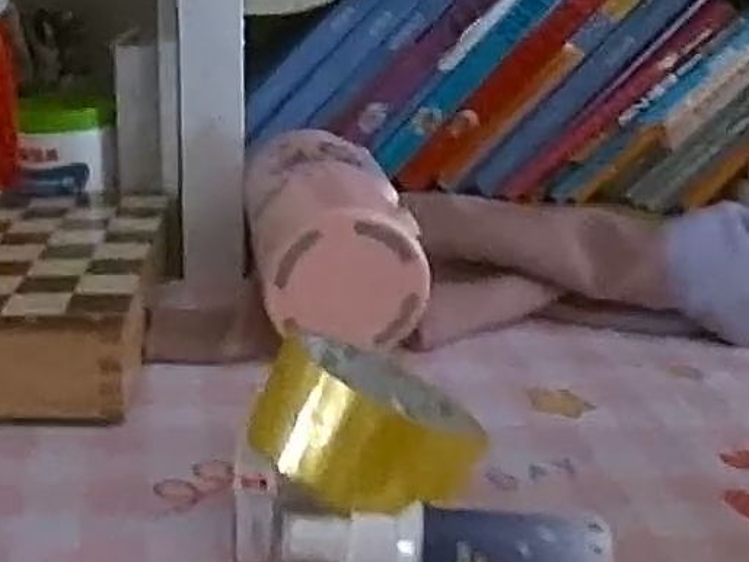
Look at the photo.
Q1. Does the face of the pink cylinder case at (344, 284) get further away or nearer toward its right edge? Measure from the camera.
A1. further away

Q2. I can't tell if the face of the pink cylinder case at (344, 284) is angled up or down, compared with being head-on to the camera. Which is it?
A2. down

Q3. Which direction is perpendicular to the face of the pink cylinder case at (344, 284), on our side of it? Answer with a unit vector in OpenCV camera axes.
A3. [0.19, 0.38, -0.90]

